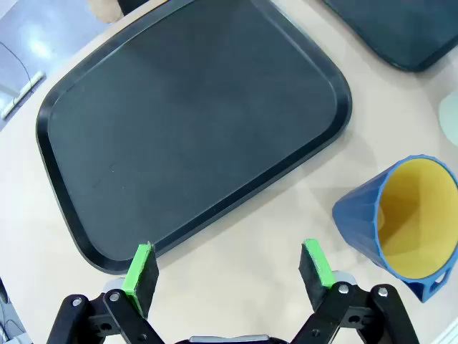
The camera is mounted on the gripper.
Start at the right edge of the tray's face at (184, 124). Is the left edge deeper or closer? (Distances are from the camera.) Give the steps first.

Normal (right, down, forward): x=-0.11, y=-0.14, z=-0.98
Result: Deeper.

